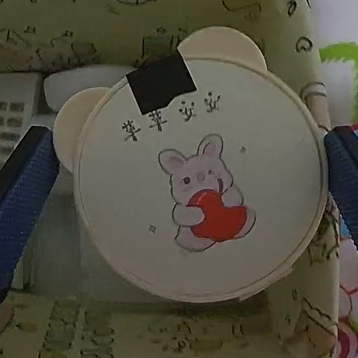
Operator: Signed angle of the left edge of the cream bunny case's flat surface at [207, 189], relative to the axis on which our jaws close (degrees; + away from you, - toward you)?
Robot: 1
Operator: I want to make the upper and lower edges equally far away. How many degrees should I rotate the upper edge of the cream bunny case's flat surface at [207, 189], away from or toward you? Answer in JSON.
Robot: {"turn": "away", "degrees": 1}
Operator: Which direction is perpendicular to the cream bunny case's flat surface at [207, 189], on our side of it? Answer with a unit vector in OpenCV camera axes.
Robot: x=-0.04, y=0.00, z=-1.00
